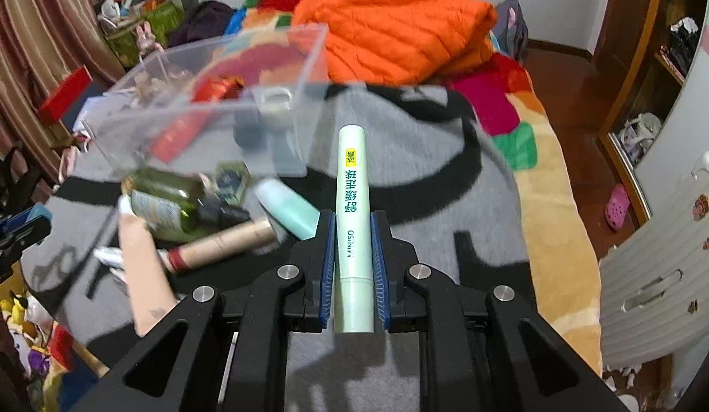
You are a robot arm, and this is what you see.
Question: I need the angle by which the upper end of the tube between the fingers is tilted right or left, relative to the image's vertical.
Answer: Left by 1 degree

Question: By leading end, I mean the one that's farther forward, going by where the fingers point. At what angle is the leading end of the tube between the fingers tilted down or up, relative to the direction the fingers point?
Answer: Up by 37 degrees

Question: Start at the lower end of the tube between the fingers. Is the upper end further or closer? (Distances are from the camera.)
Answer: Further

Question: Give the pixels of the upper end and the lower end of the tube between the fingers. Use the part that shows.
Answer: <352, 124> and <354, 333>

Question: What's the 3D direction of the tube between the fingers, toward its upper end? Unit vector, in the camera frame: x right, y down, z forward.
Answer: [-0.01, -0.90, 0.45]

